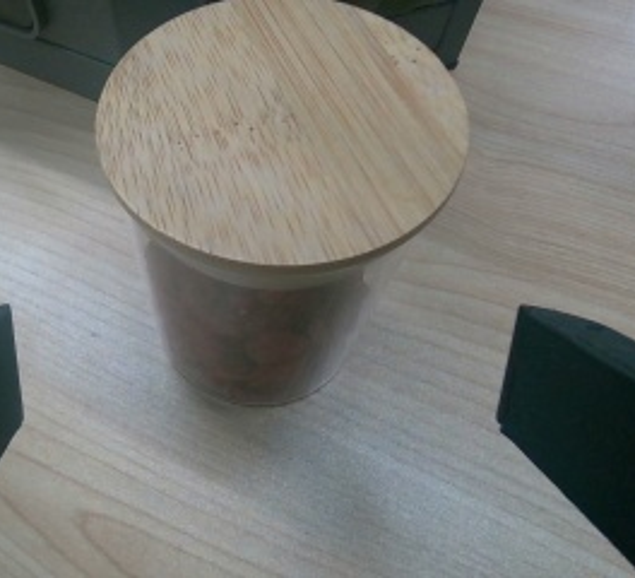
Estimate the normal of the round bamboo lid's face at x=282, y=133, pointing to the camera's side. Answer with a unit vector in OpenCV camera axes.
x=0.13, y=-0.46, z=-0.88
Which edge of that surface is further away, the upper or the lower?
Upper.
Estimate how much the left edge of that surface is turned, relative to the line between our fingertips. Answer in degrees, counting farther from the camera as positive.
3
